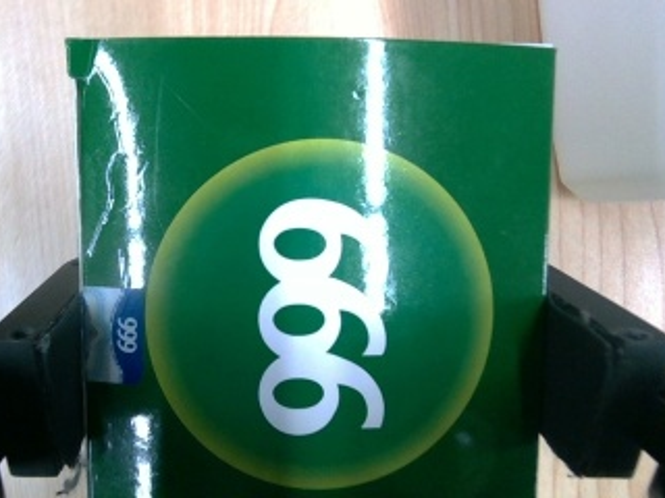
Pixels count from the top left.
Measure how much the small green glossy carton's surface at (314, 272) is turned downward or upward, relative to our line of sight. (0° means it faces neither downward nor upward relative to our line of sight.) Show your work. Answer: Normal (right, down, forward): [0.16, 0.11, -0.98]
Result: down by 9 degrees
